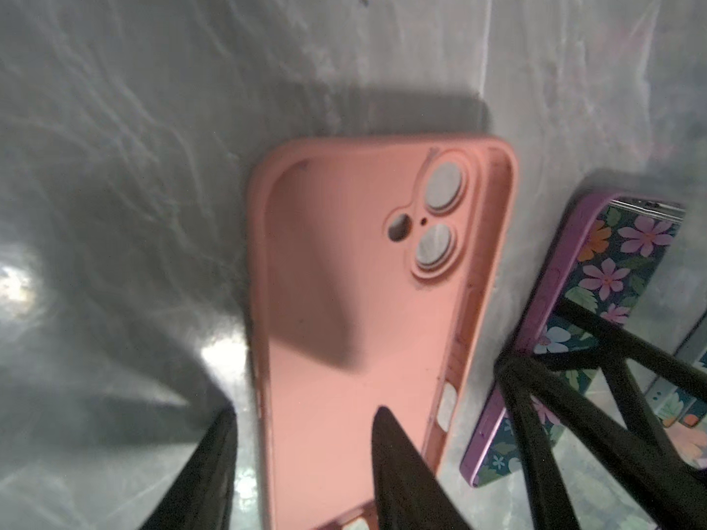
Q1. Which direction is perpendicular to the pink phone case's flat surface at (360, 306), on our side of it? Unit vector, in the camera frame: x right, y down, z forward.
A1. (0.50, 0.44, -0.75)

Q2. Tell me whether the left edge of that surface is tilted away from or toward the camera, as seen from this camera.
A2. Toward.

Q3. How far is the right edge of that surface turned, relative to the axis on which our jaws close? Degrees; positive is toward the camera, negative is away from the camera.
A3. -22

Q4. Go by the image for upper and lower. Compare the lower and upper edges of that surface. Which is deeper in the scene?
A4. Lower.

